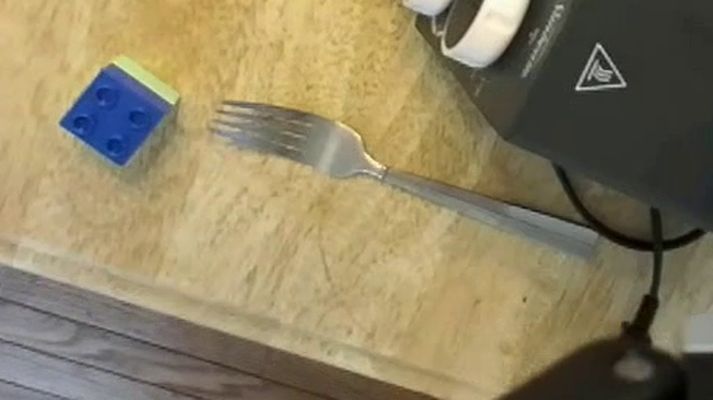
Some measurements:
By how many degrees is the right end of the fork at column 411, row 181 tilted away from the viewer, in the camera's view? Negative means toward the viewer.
9

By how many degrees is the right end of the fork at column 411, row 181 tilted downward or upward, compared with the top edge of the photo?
downward by 21°

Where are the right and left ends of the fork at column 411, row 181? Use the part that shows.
column 594, row 251 and column 217, row 106

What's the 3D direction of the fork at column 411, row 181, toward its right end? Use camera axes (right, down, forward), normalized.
[0.93, 0.36, 0.12]

